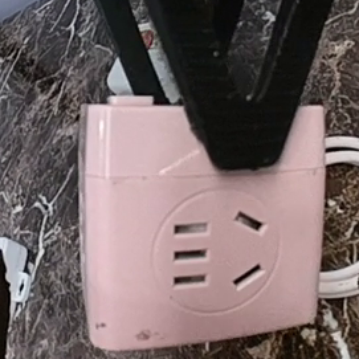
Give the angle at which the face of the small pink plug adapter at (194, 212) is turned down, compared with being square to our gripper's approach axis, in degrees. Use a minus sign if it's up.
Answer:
-30
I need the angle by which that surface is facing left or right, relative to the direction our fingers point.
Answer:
18 degrees right
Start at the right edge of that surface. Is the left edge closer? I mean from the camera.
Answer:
yes
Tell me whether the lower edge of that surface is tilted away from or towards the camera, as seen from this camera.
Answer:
away from the camera
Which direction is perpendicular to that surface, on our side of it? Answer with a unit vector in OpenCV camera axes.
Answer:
x=0.25, y=0.18, z=-0.95
